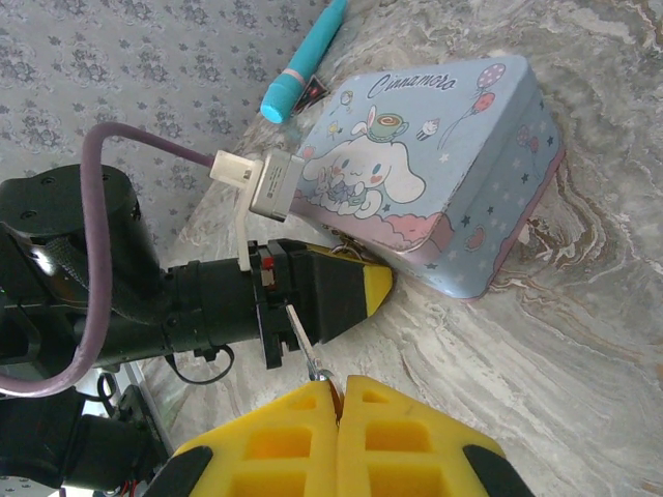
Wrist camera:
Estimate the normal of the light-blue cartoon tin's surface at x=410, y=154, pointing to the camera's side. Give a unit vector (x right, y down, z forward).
[-0.66, -0.45, -0.60]
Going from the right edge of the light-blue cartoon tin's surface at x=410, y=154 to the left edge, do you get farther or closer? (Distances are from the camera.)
Farther.
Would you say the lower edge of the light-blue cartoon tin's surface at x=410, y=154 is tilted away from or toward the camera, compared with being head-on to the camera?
Toward the camera.
